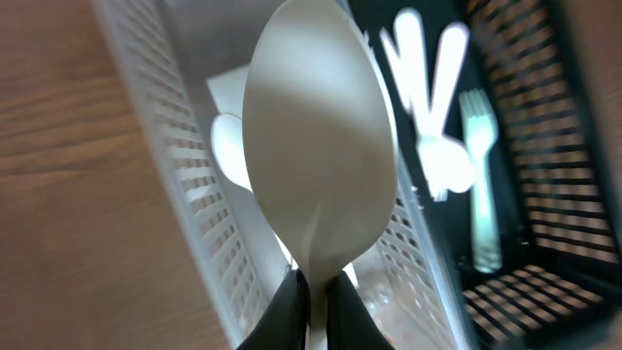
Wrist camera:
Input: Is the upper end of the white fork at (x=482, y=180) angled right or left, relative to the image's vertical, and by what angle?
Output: 2° left.
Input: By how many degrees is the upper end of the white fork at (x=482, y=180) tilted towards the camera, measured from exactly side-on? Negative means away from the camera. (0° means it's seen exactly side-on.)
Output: 6
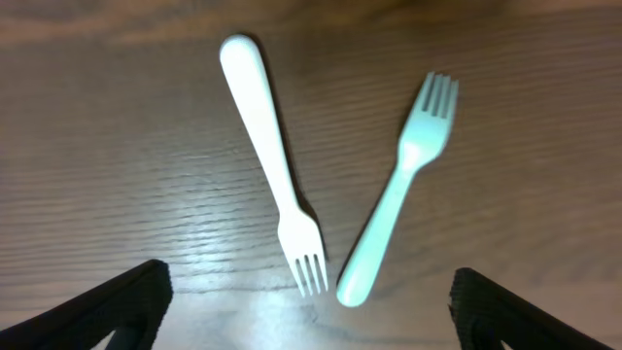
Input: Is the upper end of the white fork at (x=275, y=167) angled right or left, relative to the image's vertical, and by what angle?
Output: 18° left.
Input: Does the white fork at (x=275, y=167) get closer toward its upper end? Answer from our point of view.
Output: Yes.
